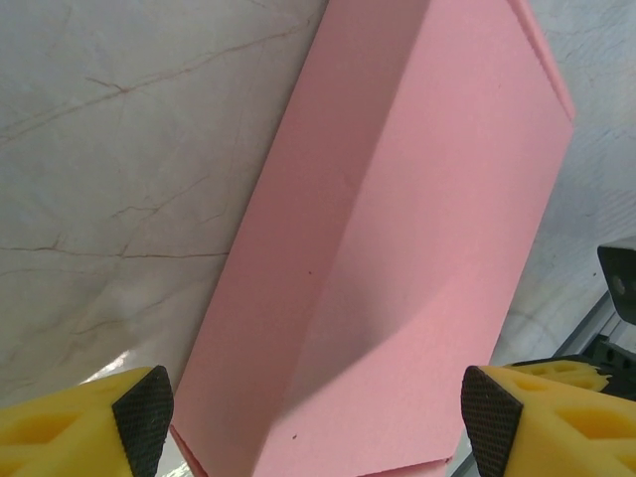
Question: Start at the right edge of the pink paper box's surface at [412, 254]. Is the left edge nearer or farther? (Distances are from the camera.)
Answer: Nearer.

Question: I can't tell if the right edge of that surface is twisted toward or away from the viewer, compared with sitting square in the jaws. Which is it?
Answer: Away.

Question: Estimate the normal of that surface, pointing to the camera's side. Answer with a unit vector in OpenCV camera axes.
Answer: [0.64, 0.21, -0.74]

